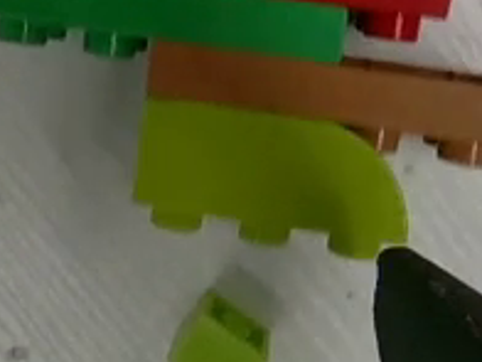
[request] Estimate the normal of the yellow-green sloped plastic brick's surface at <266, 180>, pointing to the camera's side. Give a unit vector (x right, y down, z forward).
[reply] [-0.03, 0.22, -0.98]
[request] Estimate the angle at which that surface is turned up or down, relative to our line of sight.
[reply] 13° down.
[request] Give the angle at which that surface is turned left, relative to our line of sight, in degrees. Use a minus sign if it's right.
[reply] 0
